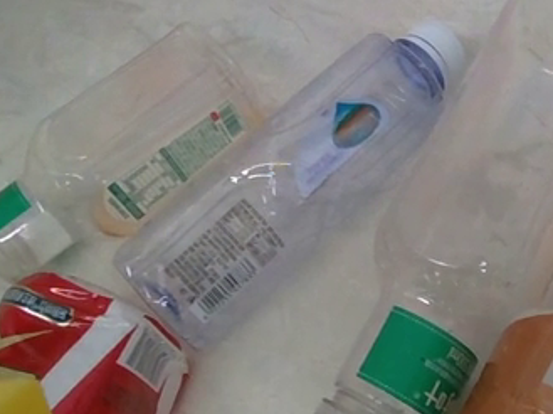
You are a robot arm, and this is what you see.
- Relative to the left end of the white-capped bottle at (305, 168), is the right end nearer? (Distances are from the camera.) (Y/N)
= N
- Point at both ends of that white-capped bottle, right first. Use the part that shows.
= (449, 29) and (156, 313)
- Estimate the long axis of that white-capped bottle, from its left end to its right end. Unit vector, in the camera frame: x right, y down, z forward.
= [0.68, -0.67, 0.30]
